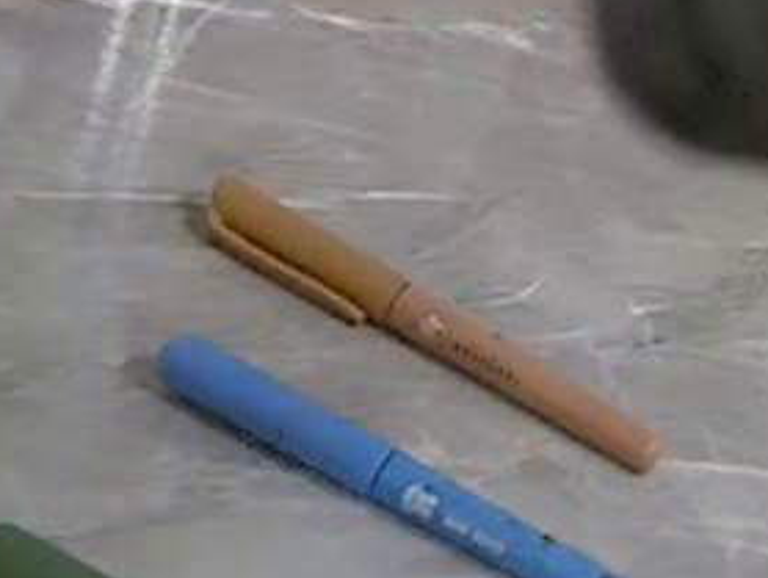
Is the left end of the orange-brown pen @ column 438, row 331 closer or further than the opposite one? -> further
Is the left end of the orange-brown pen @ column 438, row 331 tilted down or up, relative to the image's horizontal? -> up
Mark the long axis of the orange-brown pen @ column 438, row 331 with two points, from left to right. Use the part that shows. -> column 204, row 199 and column 658, row 456
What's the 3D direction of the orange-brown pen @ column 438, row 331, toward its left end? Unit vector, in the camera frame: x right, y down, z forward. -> (-0.84, -0.48, 0.27)
